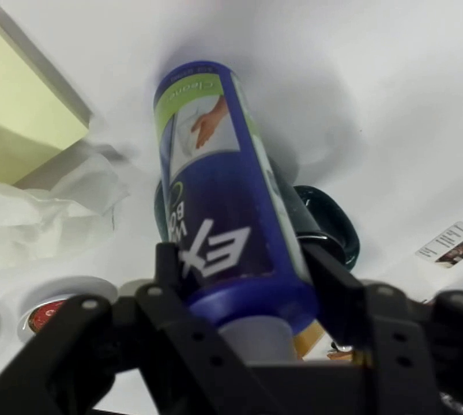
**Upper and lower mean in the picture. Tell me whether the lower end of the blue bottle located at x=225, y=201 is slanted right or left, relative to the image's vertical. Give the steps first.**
Ends: lower x=267, y=341; upper x=184, y=64
Result: right

